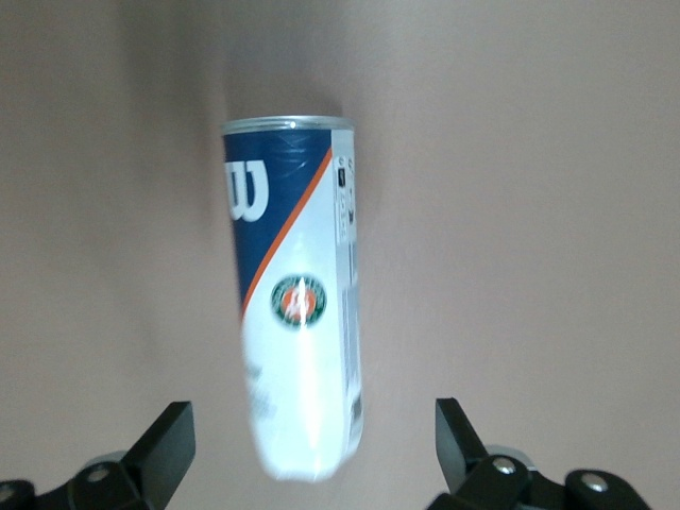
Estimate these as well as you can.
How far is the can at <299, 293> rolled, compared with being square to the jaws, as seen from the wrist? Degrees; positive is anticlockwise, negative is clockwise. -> 2
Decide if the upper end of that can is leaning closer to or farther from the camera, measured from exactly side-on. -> Closer
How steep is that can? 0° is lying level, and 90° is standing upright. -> 4°
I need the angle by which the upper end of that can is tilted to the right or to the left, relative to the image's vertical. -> 4° left
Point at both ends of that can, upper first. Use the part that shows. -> <287, 116> and <312, 480>
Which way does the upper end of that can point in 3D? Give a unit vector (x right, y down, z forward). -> x=-0.05, y=-0.98, z=-0.19
